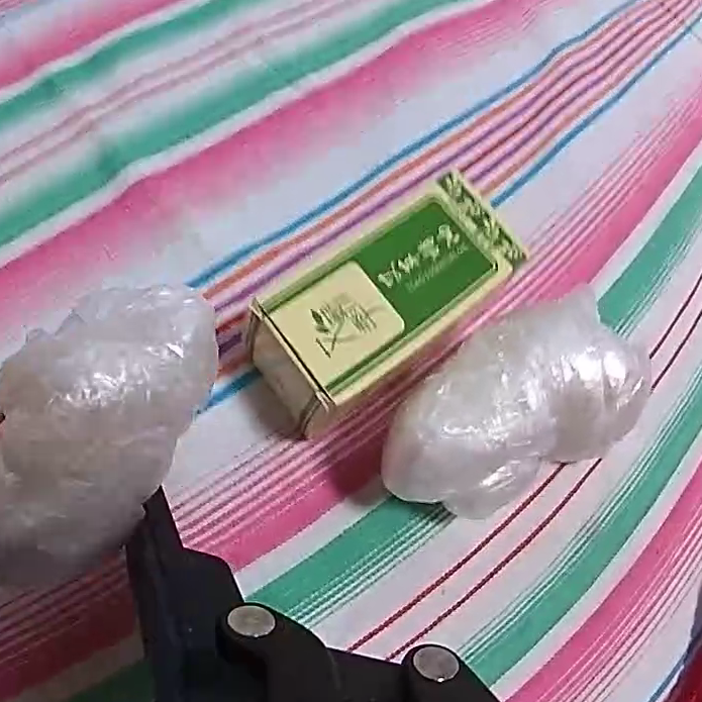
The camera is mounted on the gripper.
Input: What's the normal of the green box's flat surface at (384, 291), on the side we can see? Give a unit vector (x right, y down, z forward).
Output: [0.20, -0.38, -0.90]
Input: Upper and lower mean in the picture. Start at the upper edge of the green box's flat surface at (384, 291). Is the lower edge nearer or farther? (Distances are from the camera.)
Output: Nearer
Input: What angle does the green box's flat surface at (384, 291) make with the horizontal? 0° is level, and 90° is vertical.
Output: 1 degree
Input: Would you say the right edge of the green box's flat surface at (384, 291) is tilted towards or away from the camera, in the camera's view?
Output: Away from the camera
